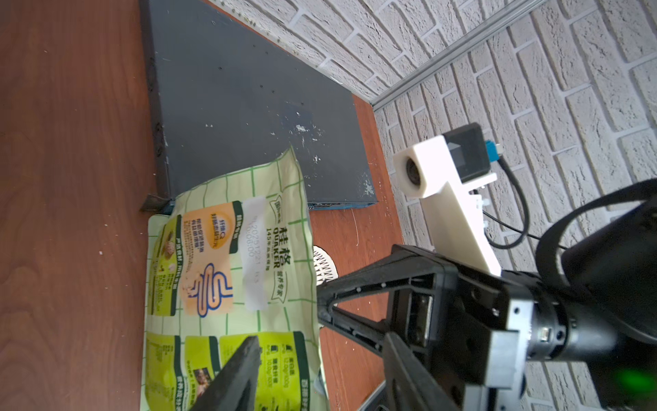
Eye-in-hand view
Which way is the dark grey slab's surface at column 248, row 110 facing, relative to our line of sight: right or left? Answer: right
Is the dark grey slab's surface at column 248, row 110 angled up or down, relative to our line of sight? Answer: up
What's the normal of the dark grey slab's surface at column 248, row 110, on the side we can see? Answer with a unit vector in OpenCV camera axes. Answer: [0.71, -0.27, -0.65]
